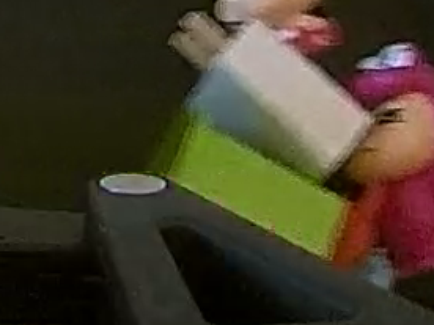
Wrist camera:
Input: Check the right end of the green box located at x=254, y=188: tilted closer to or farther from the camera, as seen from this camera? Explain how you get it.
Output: Ends: right x=342, y=234; left x=165, y=142
Axis, left to right (right, down, forward): x=0.86, y=0.45, z=0.24
Result: Farther
